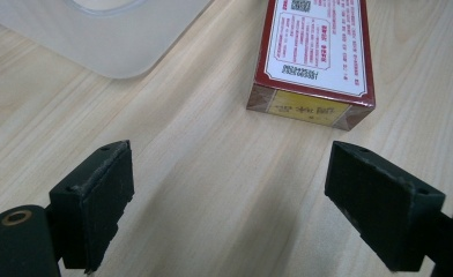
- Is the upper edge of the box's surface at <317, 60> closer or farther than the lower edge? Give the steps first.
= Normal (right, down, forward): x=0.10, y=-0.44, z=-0.89
Result: farther
